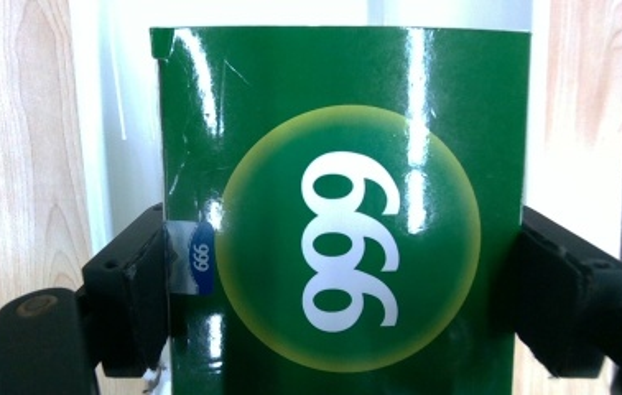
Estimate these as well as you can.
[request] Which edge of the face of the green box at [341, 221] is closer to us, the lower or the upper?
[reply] upper
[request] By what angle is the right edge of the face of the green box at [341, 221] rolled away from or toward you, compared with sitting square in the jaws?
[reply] 1° away
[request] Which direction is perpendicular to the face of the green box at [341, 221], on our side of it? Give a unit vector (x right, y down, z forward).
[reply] x=0.04, y=0.12, z=-0.99
